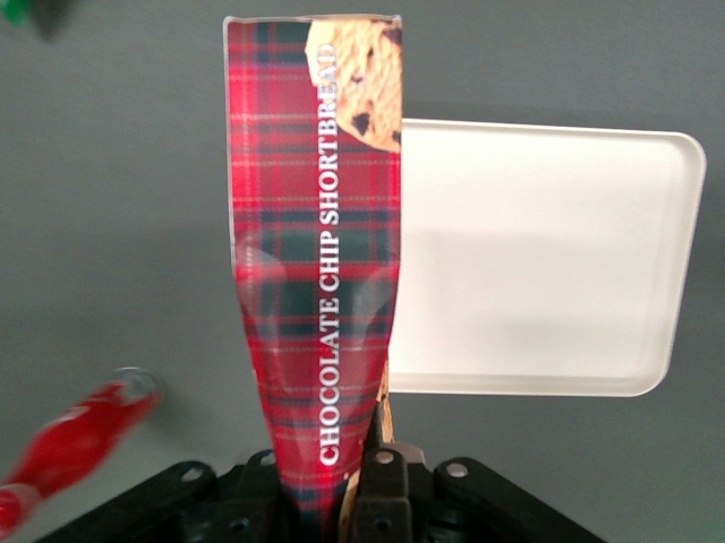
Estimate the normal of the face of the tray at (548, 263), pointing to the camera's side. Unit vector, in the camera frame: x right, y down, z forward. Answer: x=0.01, y=0.18, z=-0.98
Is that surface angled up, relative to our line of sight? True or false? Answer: false
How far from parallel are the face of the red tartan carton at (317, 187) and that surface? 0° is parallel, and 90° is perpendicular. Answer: 10°
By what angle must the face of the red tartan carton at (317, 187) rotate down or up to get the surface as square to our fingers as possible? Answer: turn it 8° down
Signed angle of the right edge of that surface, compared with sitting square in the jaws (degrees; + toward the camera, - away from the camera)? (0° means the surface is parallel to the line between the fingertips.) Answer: -1
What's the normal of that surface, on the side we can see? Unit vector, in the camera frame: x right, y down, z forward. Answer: x=0.01, y=0.02, z=-1.00
